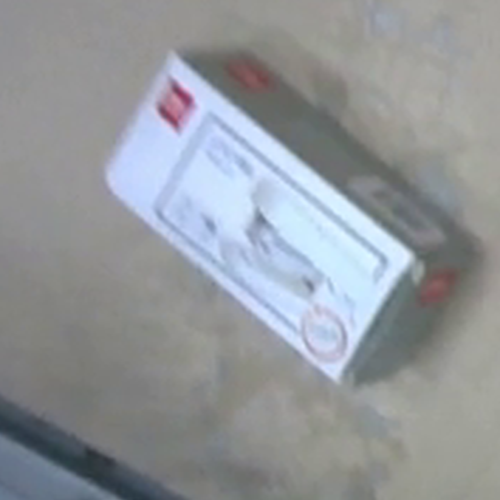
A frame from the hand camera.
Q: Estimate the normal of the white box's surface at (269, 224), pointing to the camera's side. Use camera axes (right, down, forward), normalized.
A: [-0.69, 0.12, -0.71]
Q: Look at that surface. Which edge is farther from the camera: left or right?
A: The left edge
